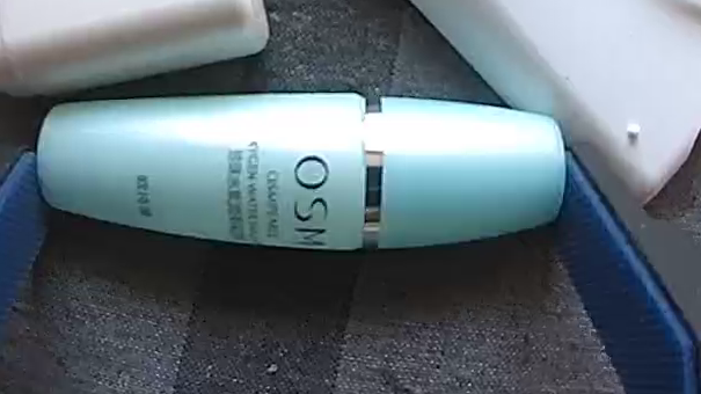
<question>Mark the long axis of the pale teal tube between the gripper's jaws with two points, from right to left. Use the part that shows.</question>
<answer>566,174 and 36,156</answer>
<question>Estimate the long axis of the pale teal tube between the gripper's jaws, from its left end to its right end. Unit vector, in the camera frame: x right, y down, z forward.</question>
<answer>x=1.00, y=0.02, z=0.03</answer>
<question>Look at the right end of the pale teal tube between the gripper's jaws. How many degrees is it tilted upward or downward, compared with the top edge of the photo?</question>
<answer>down by 2°</answer>
